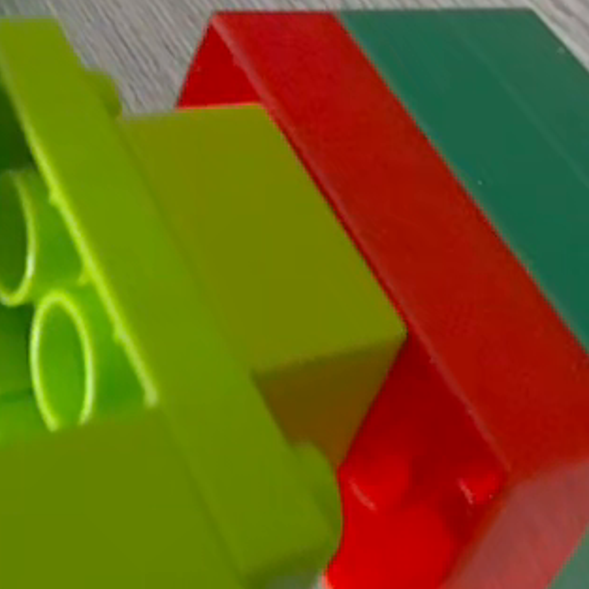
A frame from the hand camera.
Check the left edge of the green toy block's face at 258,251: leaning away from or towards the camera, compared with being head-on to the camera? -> towards
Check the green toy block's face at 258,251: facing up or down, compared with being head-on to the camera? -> up
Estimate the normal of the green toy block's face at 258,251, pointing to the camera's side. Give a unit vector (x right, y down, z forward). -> (0.32, -0.64, -0.70)
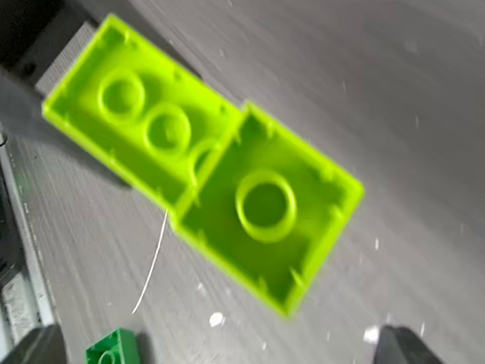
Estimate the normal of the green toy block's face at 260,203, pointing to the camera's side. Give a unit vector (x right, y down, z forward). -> (0.05, 0.08, -1.00)
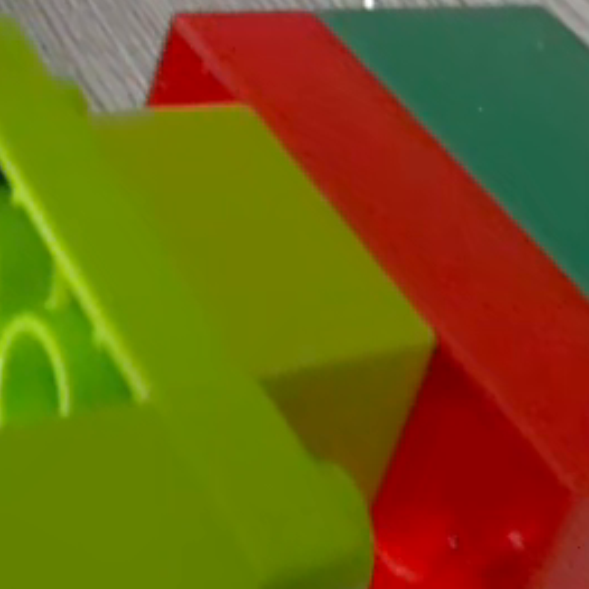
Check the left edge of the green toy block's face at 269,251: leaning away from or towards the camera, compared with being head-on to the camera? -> towards
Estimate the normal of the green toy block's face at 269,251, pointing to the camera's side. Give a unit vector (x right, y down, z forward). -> (0.29, -0.78, -0.56)
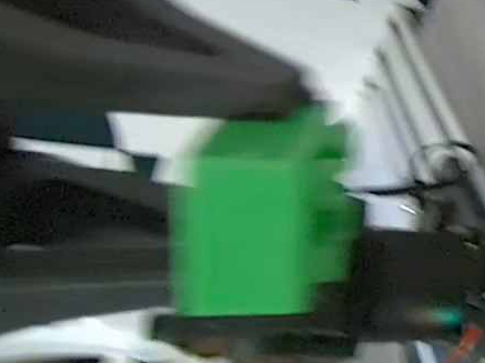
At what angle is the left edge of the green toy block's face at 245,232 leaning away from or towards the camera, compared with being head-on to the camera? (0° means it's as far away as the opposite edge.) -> away by 18°
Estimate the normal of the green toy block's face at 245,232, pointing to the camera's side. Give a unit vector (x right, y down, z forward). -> (-0.29, 0.41, -0.86)
